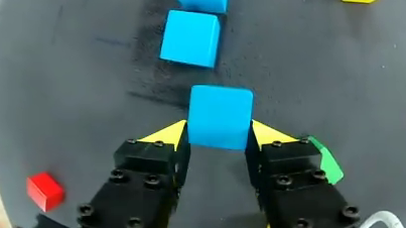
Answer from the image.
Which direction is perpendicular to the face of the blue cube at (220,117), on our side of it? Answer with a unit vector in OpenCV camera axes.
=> [-0.12, 0.13, -0.98]
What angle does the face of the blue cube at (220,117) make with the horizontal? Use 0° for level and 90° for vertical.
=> 3°
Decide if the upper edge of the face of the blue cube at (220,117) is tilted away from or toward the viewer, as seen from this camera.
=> toward
